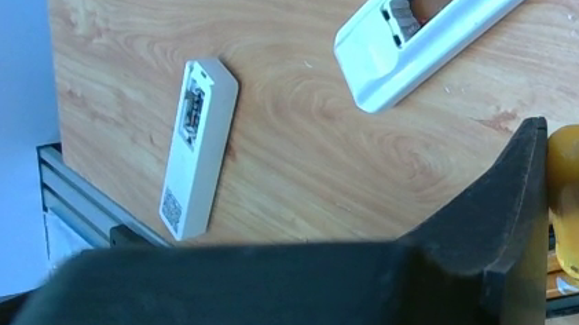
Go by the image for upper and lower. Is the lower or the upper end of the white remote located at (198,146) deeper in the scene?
the lower end
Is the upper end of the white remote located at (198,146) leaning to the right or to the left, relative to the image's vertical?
to the right
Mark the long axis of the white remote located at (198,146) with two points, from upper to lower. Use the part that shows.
(215,58) and (179,240)
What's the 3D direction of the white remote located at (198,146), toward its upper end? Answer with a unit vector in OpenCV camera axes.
[0.17, -0.74, -0.65]
